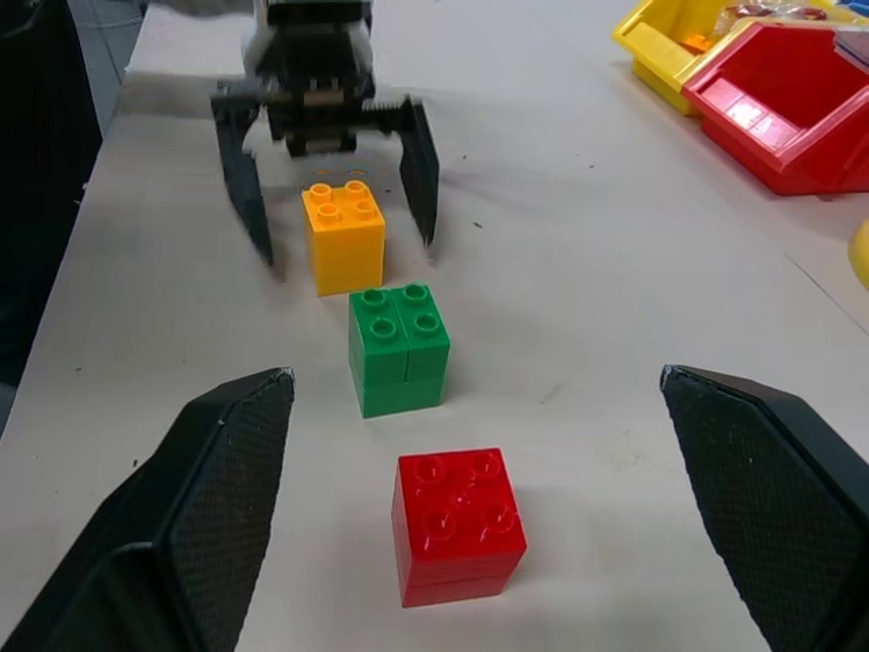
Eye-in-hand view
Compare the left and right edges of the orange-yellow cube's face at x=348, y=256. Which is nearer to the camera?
The left edge
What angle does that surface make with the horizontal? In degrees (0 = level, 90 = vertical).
89°
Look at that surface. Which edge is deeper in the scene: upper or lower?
The lower edge
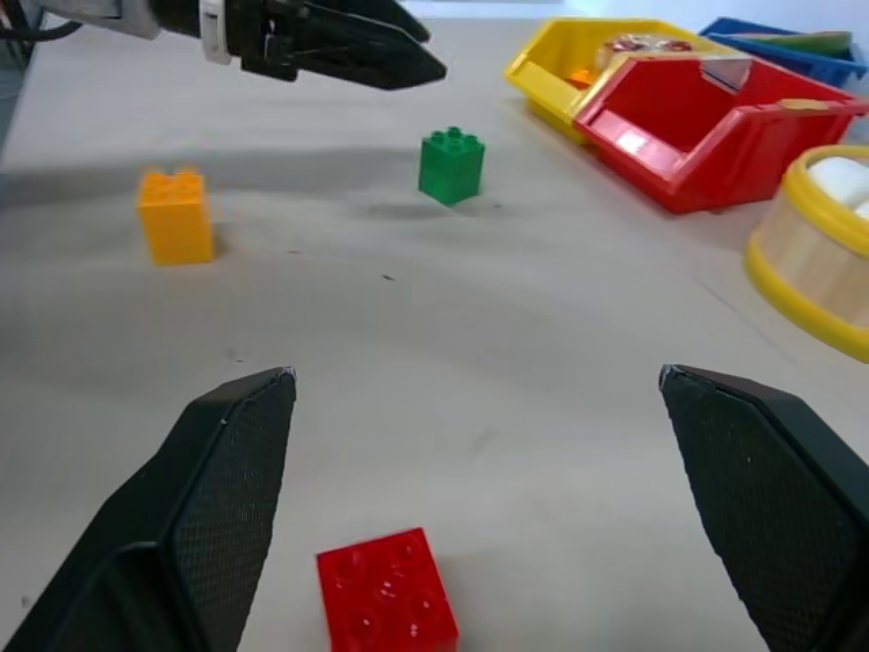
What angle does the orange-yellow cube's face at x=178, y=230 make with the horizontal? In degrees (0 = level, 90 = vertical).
89°
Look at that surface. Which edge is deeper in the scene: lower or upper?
The lower edge
